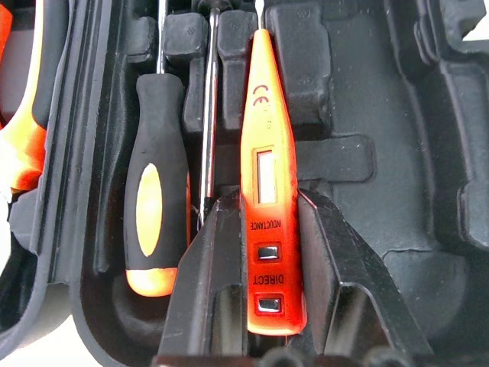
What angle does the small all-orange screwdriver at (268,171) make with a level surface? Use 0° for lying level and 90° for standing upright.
5 degrees.
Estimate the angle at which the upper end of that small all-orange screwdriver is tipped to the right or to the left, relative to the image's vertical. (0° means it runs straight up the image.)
3 degrees to the left.
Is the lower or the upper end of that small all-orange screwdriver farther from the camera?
The upper end.
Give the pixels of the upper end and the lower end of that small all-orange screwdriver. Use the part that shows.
(259,0) and (276,335)
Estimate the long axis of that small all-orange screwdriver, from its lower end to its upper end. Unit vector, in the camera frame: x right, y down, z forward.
[-0.02, -0.95, 0.31]
